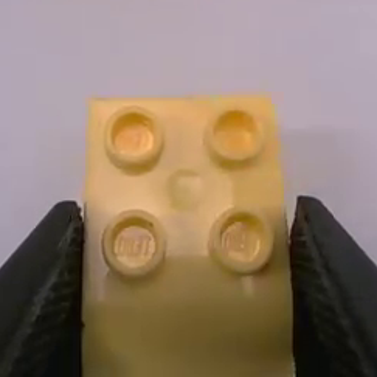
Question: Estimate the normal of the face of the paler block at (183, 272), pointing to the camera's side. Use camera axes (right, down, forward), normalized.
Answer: (0.06, -0.12, -0.99)

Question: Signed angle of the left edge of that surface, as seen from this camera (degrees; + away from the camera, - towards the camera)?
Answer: -3

